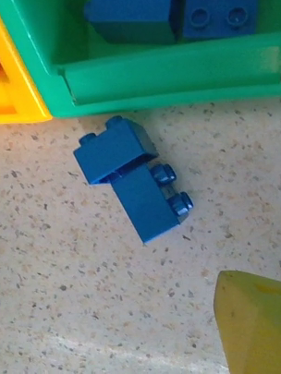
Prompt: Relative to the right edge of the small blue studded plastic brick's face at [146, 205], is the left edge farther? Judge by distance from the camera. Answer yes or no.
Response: Yes

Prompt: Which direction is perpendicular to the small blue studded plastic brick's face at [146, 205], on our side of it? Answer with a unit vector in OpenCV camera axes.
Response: [-0.24, 0.03, -0.97]

